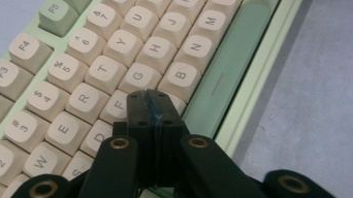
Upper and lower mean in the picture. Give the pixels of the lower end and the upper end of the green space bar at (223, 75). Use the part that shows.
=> (194, 133) and (259, 3)
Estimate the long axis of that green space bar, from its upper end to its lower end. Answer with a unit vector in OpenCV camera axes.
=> x=-0.43, y=0.80, z=-0.41
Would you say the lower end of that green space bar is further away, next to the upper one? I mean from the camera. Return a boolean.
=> false
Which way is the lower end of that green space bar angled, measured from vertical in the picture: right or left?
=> left
